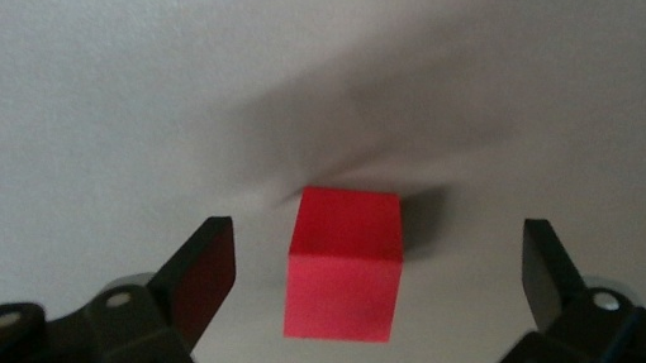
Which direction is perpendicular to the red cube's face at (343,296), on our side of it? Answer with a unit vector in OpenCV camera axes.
(-0.12, 0.50, -0.86)
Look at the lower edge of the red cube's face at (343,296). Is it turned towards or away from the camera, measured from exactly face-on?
Away.
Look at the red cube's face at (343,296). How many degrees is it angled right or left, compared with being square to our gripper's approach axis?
2 deg right.
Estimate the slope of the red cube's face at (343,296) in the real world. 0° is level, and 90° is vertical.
3 deg.
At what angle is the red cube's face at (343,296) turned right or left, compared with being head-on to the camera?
5 deg left.
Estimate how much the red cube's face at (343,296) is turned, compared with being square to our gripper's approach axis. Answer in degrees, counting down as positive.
12
